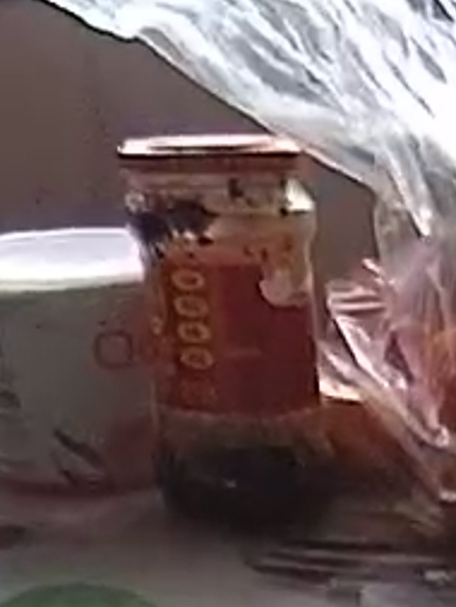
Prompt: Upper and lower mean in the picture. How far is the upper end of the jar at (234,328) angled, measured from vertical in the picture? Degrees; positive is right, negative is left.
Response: -5

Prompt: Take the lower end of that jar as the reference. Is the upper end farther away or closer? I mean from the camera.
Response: closer

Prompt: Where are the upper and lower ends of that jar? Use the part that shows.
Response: (213,134) and (246,524)

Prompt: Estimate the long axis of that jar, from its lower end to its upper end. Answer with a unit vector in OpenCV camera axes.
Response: [-0.04, -0.98, -0.18]

